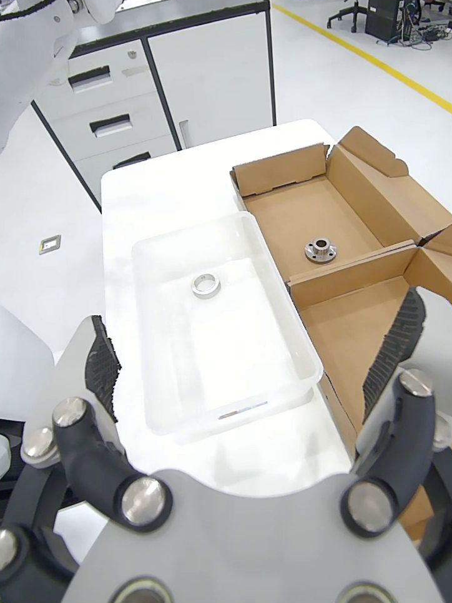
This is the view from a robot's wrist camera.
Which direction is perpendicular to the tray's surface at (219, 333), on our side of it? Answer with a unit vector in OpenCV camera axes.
(-0.22, -0.54, -0.81)
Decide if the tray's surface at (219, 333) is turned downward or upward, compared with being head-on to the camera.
upward
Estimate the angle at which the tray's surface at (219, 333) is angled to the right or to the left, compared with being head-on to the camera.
to the left by 15°
